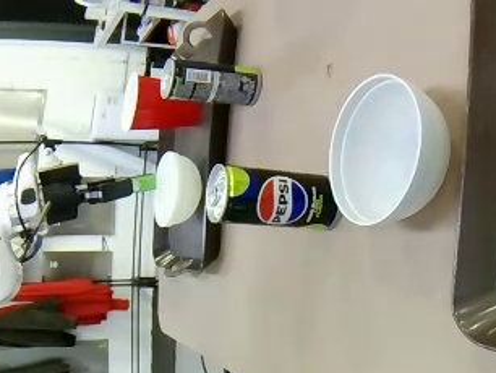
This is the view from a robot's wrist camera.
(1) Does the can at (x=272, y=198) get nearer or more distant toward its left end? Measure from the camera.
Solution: Nearer
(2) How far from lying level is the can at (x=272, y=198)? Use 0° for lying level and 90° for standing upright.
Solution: 86°
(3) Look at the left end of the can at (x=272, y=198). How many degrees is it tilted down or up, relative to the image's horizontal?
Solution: 7° up
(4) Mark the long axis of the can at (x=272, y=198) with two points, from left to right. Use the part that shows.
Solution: (x=205, y=191) and (x=339, y=207)
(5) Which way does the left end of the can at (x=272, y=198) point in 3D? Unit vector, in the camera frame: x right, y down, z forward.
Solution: (-0.93, -0.12, -0.35)
